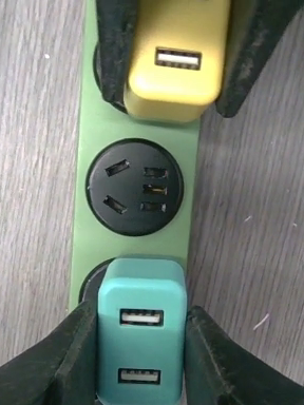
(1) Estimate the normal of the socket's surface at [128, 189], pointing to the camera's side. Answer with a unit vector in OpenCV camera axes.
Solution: x=0.07, y=0.06, z=-1.00
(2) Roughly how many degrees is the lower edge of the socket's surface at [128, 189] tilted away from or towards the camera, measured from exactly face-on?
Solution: 2° away
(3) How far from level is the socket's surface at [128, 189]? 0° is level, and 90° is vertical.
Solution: 1°
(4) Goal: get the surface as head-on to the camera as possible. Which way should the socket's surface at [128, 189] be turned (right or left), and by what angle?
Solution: turn it 1° left
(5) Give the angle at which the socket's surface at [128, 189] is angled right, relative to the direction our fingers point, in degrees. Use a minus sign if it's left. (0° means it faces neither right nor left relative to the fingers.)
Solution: 4
